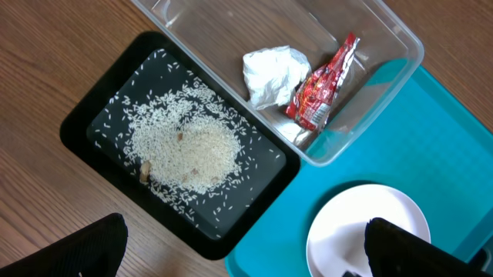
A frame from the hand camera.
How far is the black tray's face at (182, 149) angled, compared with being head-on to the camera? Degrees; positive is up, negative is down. -5
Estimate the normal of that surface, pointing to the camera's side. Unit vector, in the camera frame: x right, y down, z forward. (0.06, 0.04, -1.00)
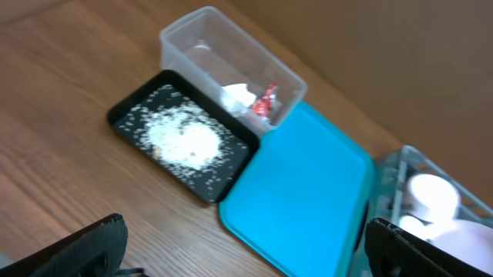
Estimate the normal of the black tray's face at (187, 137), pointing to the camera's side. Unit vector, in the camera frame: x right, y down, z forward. (0.38, -0.44, -0.82)
